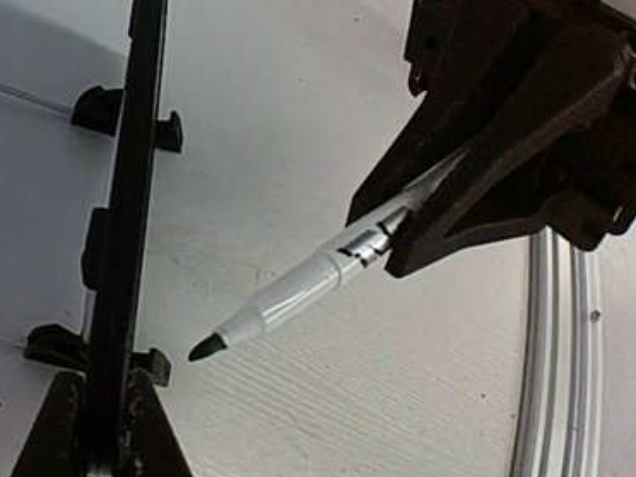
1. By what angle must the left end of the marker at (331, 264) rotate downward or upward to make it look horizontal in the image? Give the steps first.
Ends: left (192, 363); right (461, 153)
Result: Turn it 38° up.
